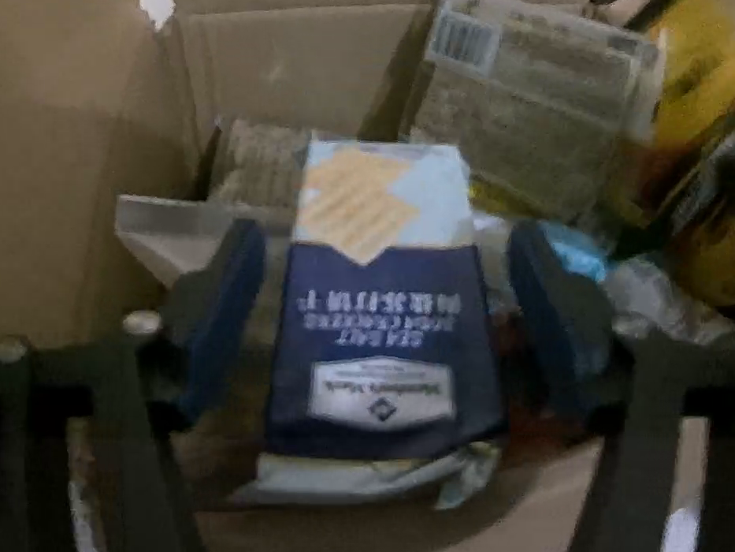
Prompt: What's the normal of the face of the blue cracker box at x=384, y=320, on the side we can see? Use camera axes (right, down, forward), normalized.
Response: x=0.07, y=-0.61, z=-0.79

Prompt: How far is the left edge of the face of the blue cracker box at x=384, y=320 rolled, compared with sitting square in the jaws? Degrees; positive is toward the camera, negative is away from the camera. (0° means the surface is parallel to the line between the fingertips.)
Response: 4

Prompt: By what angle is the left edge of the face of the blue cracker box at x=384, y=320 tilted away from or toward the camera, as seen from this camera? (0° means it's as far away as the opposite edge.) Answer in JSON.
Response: {"direction": "toward", "degrees": 6}

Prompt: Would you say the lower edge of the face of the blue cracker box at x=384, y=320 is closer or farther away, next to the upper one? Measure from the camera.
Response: Closer

